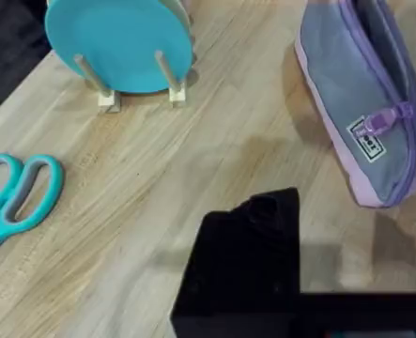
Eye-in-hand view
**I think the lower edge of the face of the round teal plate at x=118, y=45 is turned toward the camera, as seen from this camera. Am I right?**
No.

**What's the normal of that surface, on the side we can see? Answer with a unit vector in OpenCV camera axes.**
[0.03, 0.86, -0.51]

